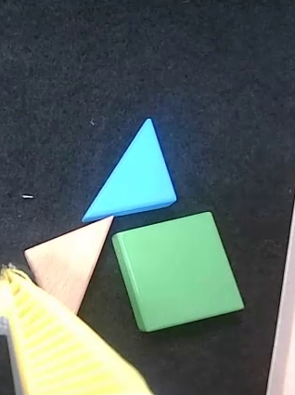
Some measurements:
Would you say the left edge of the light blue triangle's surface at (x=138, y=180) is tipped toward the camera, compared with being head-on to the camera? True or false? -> true
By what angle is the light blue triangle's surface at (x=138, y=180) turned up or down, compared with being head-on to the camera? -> up by 19 degrees
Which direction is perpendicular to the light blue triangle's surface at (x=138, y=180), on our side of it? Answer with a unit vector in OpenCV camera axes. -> [0.27, -0.27, -0.92]
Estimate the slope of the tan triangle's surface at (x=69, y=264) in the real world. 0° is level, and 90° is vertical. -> 4 degrees
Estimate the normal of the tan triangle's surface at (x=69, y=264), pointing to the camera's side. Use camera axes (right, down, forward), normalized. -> [0.25, -0.26, -0.93]
